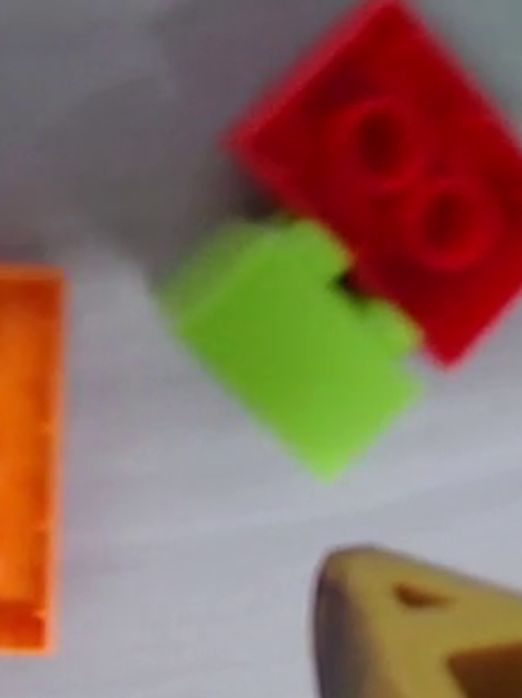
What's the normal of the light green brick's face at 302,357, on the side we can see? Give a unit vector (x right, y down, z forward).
(0.22, 0.19, -0.96)
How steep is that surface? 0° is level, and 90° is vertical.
1°
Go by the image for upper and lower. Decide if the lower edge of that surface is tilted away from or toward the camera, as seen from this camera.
Away
